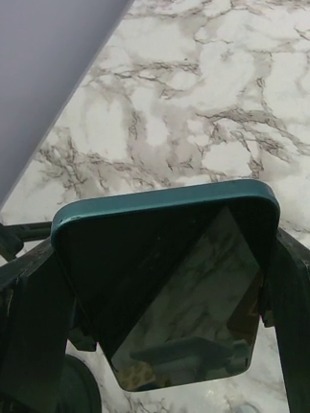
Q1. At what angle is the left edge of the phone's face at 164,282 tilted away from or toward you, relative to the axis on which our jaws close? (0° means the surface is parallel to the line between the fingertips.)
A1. 9° toward me

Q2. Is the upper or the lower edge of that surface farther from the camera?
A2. the lower edge

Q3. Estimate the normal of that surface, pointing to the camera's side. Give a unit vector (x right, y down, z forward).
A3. x=0.09, y=0.69, z=-0.71

